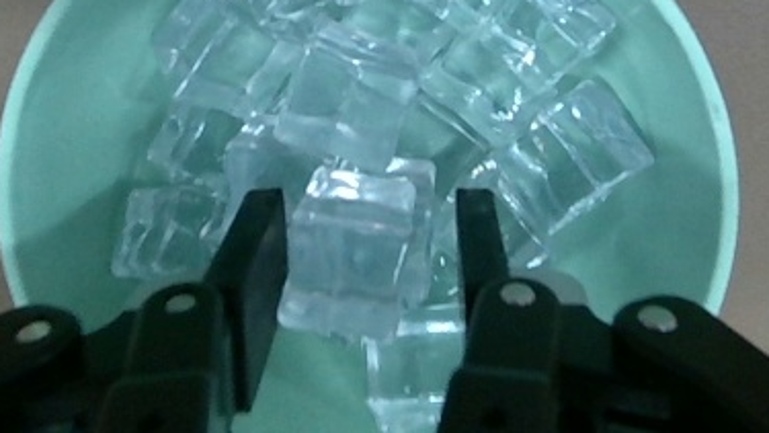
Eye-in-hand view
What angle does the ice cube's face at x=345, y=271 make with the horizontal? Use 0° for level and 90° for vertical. 11°
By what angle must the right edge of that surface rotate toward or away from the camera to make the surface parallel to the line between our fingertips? Turn it 2° away from the camera
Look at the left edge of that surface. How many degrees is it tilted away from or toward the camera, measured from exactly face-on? 7° away
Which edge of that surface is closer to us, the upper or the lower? Upper
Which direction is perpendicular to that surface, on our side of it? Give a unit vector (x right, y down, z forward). x=-0.07, y=0.27, z=-0.96
